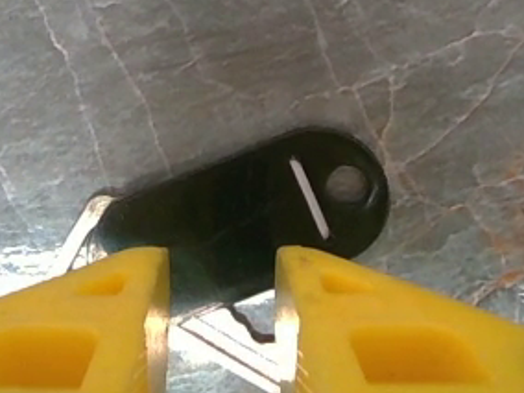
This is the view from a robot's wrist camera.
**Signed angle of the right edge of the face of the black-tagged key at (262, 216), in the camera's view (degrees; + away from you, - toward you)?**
-2

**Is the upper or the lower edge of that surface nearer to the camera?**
The upper edge.

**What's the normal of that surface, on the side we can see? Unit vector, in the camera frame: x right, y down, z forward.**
x=-0.04, y=0.35, z=-0.94

